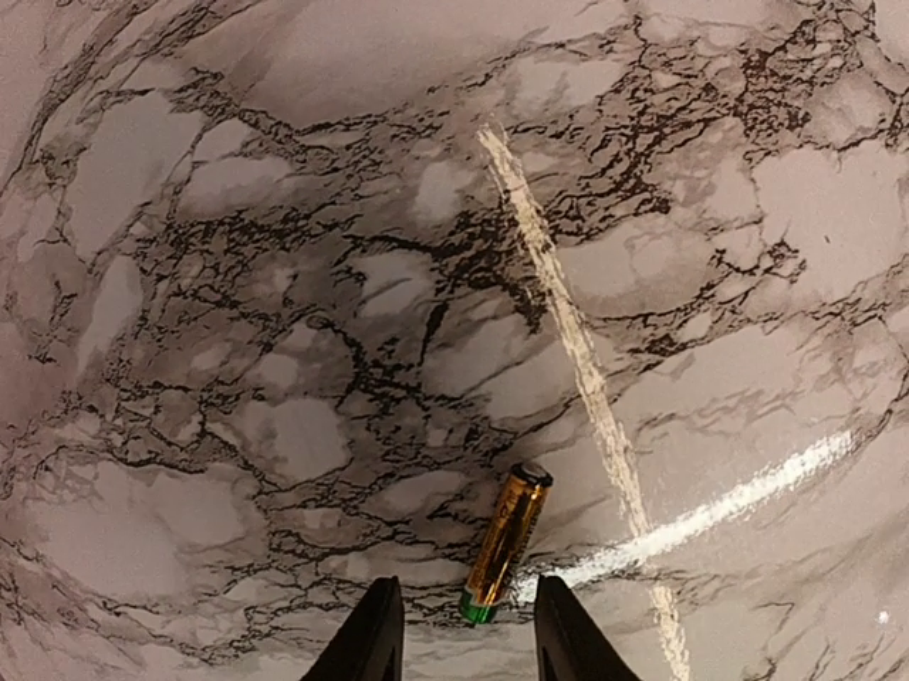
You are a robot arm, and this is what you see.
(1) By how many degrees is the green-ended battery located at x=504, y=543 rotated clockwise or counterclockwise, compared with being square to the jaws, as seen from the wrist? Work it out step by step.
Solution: Ends: upper x=534, y=464; lower x=472, y=622
Axis, lower to upper (right, down, forward): [0.28, -0.95, -0.11]
Fingers: [0.02, -0.39, 0.92]
Result: 19 degrees CW
